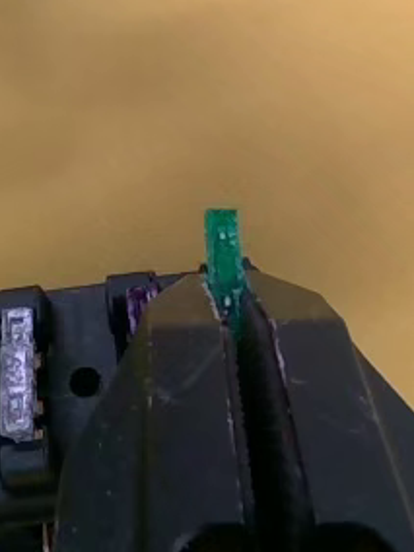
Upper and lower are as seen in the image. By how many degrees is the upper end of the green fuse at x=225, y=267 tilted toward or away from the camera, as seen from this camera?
46° away
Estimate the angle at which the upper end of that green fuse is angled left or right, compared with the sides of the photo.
4° left
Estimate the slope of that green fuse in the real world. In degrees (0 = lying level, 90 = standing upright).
20°
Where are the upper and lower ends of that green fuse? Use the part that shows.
x=221, y=208 and x=229, y=328
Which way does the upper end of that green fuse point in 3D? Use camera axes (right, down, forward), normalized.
x=-0.03, y=-0.70, z=0.71
